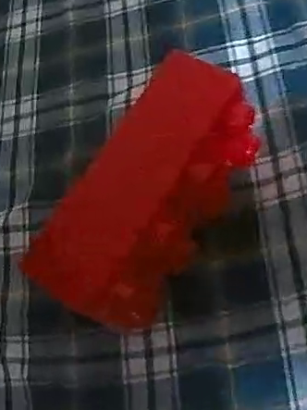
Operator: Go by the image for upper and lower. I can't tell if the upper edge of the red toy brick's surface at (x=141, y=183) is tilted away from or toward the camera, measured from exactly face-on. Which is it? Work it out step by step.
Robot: Normal (right, down, forward): x=-0.26, y=-0.27, z=-0.93
Result: Away
